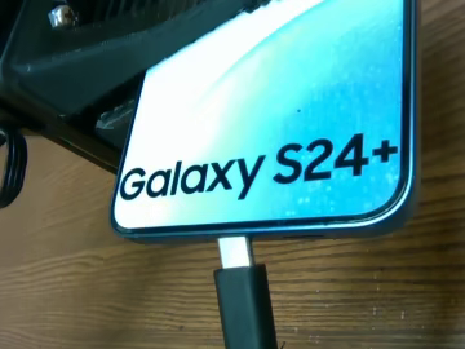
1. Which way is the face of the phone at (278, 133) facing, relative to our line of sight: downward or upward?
Up
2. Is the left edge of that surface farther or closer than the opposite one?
Farther
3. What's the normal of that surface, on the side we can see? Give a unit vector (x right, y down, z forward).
(-0.50, -0.41, -0.76)
